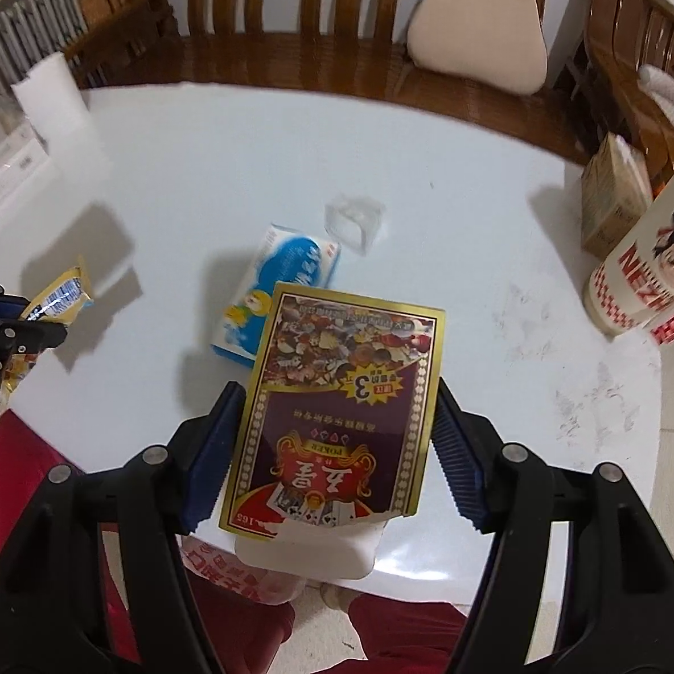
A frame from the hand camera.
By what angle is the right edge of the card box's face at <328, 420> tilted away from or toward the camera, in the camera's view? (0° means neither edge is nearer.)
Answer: Toward by 5°
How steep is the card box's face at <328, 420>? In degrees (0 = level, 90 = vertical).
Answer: 4°
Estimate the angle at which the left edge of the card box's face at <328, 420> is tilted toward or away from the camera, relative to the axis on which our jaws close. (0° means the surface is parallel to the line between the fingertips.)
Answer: Away by 4°
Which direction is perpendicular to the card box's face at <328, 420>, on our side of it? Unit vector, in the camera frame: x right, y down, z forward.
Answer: [-0.06, -0.34, -0.94]
